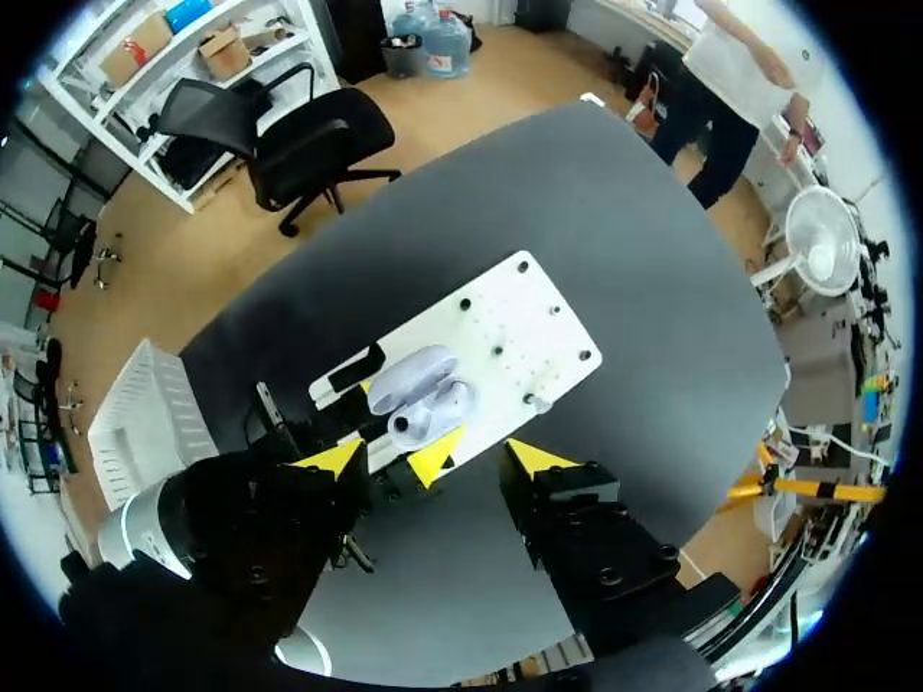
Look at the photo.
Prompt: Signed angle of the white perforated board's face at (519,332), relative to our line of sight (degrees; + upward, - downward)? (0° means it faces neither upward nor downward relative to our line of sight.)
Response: 11

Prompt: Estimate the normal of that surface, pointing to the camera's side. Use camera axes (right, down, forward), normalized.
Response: [0.02, -0.15, -0.99]

